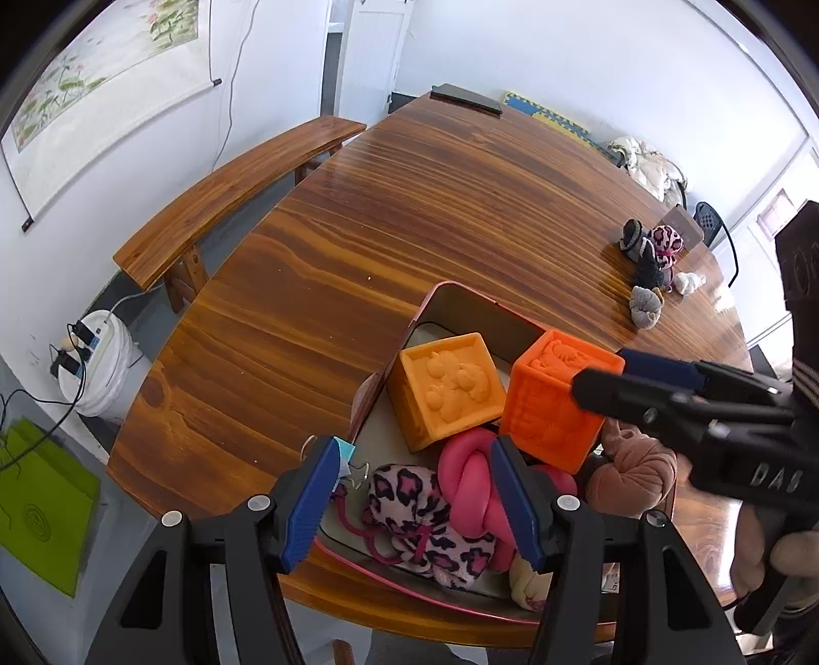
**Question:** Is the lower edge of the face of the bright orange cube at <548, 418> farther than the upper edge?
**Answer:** yes

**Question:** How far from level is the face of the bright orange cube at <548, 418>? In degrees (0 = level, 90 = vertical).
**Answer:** 61°

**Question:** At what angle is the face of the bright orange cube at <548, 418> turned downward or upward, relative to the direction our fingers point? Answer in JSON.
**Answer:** {"direction": "down", "degrees": 8}

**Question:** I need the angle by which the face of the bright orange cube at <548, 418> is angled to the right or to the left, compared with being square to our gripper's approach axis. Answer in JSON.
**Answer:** {"direction": "left", "degrees": 28}

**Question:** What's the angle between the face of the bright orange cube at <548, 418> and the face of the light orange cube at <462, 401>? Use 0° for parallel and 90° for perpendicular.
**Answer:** 59°

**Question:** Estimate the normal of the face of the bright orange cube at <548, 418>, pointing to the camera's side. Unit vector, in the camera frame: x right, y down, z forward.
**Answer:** x=-0.48, y=0.27, z=-0.84

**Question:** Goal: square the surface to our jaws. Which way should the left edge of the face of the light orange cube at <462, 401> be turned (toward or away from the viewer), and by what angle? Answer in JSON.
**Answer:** {"turn": "away", "degrees": 13}

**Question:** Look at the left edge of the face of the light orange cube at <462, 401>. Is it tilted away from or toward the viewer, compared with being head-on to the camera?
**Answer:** toward

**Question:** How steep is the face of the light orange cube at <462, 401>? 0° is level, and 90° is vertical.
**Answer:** 5°

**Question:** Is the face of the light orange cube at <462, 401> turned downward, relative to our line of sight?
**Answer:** no

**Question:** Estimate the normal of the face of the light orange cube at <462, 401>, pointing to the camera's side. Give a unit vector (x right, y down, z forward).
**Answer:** x=0.23, y=-0.40, z=-0.89

